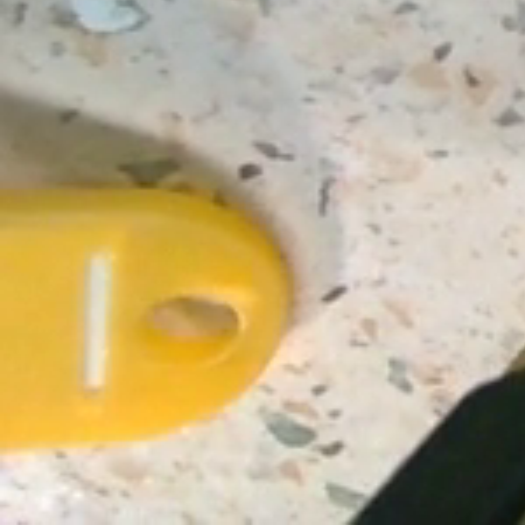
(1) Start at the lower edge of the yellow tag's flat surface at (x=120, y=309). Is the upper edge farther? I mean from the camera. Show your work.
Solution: Normal (right, down, forward): [-0.21, 0.60, -0.77]
Result: No.
